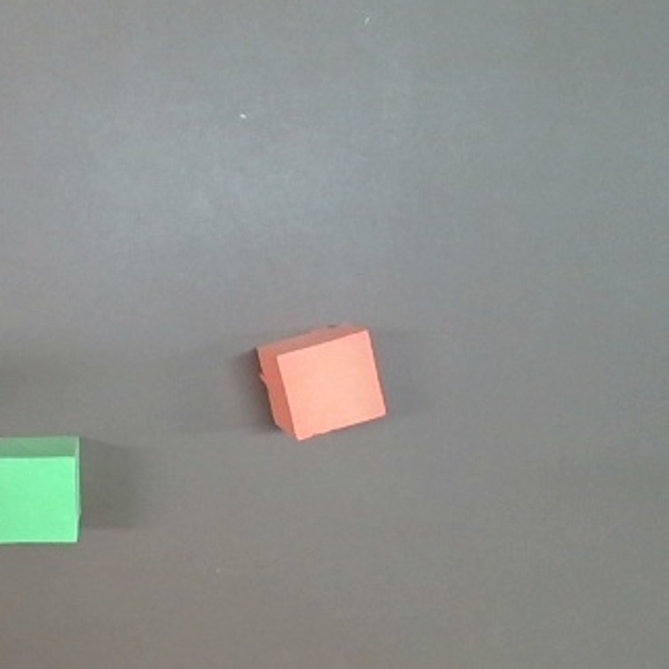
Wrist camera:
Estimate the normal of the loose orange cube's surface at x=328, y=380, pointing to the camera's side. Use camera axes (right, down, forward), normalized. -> x=0.30, y=0.09, z=-0.95
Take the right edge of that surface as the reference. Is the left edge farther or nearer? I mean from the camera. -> Nearer
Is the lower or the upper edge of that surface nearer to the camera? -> Upper
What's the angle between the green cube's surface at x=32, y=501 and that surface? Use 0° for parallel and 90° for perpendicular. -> 1 degree
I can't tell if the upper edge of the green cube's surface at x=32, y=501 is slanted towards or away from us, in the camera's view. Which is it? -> Towards
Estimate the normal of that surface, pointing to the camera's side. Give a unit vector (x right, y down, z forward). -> x=0.31, y=0.09, z=-0.95
